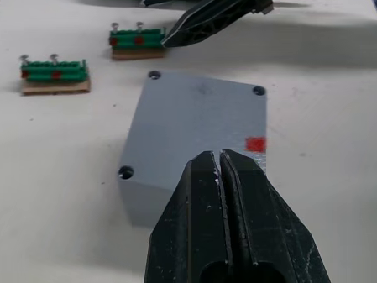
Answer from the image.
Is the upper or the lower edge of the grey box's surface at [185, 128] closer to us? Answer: Lower
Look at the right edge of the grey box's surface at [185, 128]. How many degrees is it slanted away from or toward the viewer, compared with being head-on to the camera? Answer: Away by 4°
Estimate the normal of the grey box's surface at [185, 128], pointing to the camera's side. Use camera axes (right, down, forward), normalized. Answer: (0.06, -0.56, -0.83)
